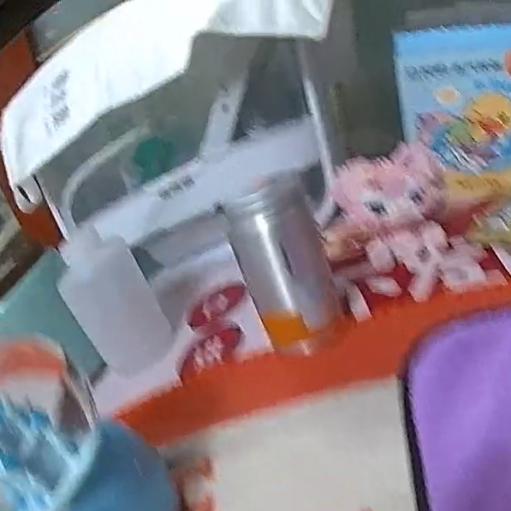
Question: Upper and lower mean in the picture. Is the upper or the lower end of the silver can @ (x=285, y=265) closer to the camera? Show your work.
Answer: Ends: upper (x=259, y=183); lower (x=314, y=347)
Axis, lower to upper (right, down, forward): x=-0.36, y=-0.89, z=-0.26
Result: Upper.

